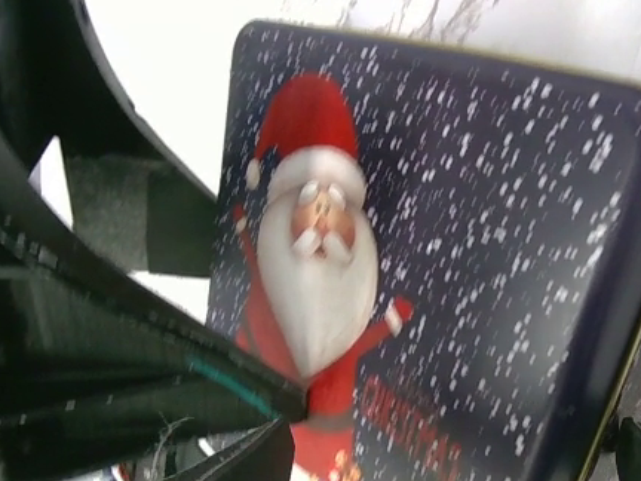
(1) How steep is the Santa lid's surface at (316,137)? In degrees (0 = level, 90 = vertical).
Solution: 2 deg
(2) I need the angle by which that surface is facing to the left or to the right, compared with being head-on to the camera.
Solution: 56 deg left
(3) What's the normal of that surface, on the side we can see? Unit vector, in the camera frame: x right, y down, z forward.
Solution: (-0.83, -0.04, -0.56)
